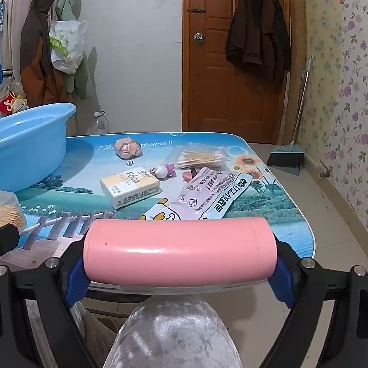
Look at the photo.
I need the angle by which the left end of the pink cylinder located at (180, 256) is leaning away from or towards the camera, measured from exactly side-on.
Towards the camera by 3 deg
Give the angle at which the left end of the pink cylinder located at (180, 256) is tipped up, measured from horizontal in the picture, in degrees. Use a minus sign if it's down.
-2
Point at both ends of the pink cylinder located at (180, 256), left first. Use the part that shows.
(83, 251) and (276, 246)
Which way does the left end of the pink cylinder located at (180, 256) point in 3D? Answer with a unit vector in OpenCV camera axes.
(-1.00, 0.02, -0.06)
